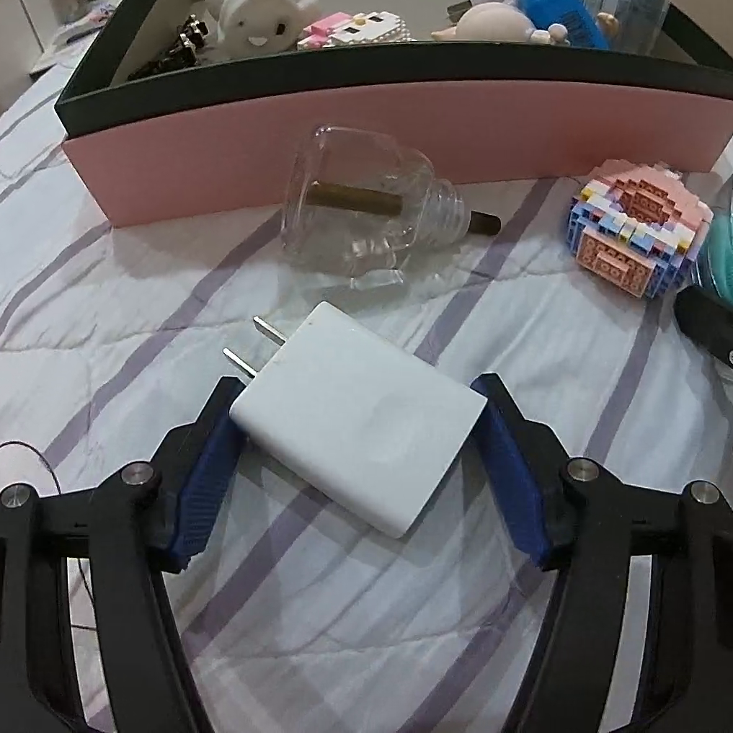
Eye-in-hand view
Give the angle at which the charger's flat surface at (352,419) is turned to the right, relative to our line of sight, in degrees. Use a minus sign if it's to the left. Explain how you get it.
Normal (right, down, forward): (0.06, -0.38, -0.92)
Result: 2
